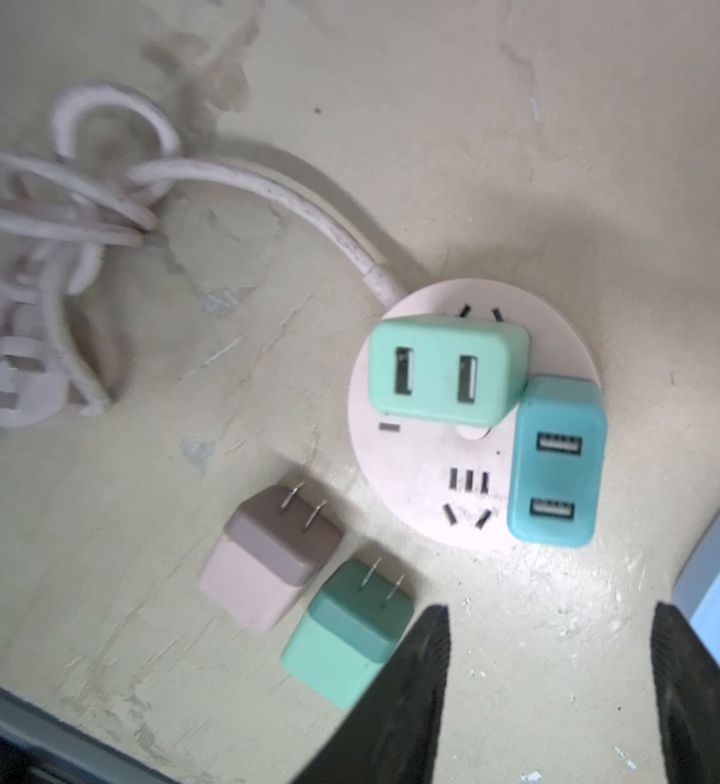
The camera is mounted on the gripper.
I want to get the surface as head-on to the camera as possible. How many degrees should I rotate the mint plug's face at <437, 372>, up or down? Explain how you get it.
Normal (right, down, forward): (-0.47, 0.16, -0.87)
Result: Turn it 8 degrees up
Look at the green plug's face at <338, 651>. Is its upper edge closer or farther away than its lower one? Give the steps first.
Normal (right, down, forward): (-0.46, 0.20, -0.86)
Result: Closer
